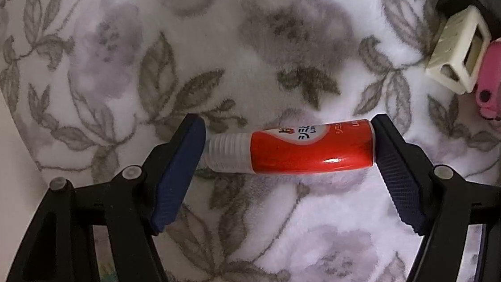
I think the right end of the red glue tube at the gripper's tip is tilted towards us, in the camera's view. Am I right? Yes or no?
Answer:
Yes.
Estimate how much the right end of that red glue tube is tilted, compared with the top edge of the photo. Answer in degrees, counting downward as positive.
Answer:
-3
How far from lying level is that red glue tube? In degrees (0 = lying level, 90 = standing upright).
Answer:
16 degrees.
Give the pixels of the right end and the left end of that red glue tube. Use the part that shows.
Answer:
x=376, y=143 and x=197, y=154
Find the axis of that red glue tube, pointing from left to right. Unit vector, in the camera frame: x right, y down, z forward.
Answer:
(0.94, -0.05, -0.33)
